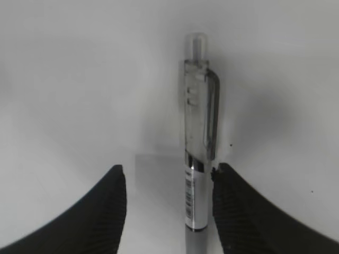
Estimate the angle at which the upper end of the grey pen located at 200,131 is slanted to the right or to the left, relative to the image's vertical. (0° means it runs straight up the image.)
2 deg right

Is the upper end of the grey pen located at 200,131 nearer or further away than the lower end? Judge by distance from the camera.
nearer

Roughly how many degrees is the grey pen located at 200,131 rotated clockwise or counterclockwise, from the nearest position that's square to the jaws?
0 deg

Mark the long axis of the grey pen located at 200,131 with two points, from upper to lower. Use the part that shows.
204,33 and 196,234

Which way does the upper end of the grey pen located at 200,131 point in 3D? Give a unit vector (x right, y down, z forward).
(0.01, -0.95, -0.30)

